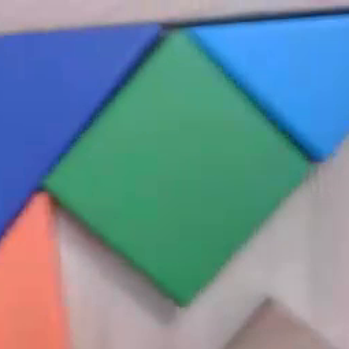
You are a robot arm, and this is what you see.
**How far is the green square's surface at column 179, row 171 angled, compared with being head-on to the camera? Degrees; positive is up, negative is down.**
2

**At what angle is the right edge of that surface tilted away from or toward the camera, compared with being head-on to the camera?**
Away by 4 deg.

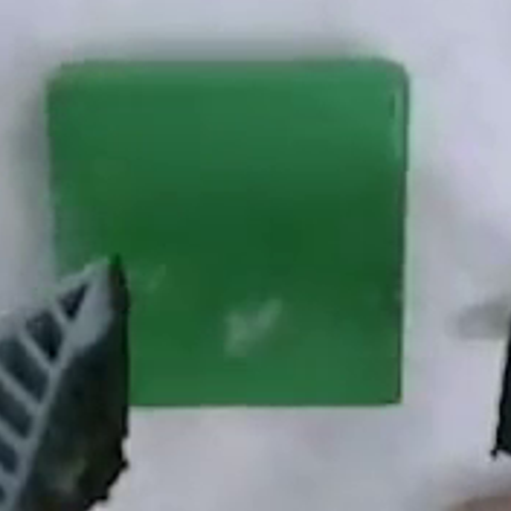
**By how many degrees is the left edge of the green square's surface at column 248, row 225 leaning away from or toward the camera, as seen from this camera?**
Away by 1 deg.

